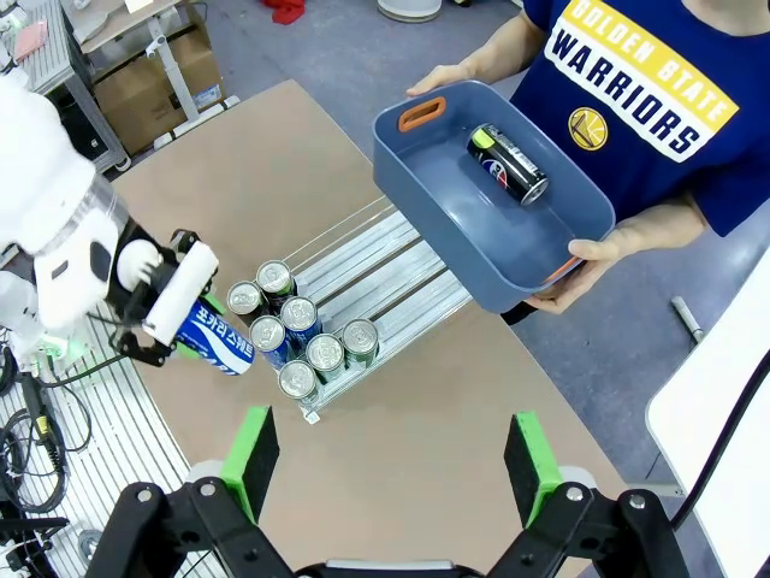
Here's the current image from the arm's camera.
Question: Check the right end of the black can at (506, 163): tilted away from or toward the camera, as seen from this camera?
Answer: Toward the camera.

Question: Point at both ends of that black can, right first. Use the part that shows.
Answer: (538, 196) and (472, 131)

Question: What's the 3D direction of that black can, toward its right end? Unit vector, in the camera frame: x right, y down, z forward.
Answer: [0.59, 0.75, -0.29]

